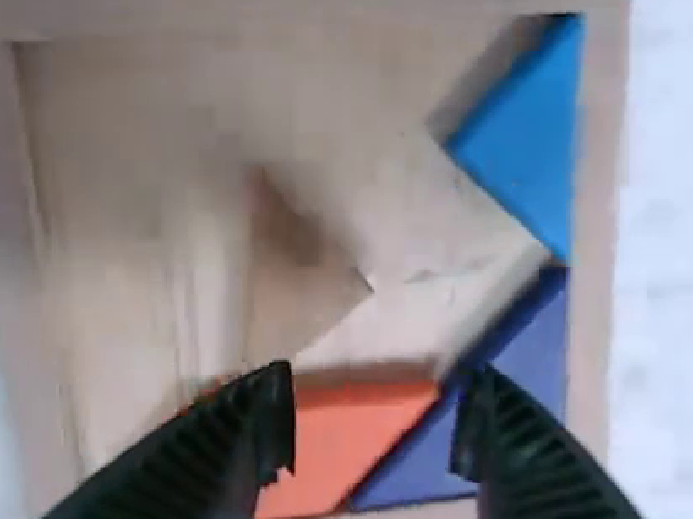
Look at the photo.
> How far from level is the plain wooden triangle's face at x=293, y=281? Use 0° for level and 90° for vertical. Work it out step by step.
Normal (right, down, forward): x=0.16, y=0.25, z=-0.96
Up: x=0.16, y=0.27, z=-0.95
Result: 1°
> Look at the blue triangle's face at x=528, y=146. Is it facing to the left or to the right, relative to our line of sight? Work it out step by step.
Normal (right, down, forward): x=0.18, y=0.27, z=-0.95
Result: to the right
